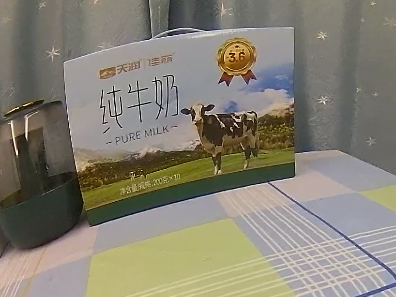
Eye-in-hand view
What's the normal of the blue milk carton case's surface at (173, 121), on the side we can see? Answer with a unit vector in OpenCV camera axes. [0.15, 0.12, -0.98]
